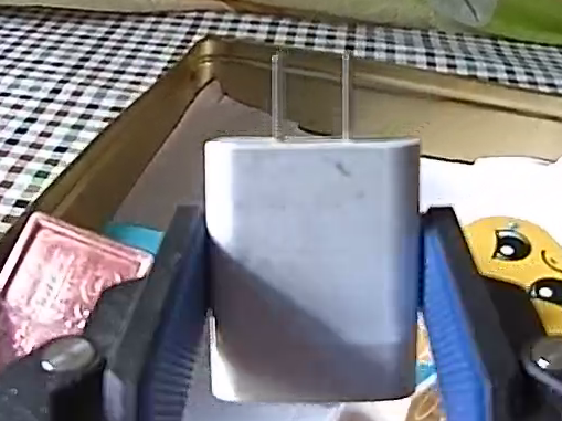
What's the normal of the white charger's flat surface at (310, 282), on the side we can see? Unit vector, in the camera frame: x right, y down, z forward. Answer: (-0.08, 0.19, -0.98)
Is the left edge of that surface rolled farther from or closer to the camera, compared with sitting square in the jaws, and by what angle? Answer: Farther from the camera by 3°.
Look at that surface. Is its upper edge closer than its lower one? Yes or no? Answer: Yes.
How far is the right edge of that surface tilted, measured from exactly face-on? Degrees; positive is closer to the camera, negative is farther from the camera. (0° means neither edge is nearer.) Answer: 2
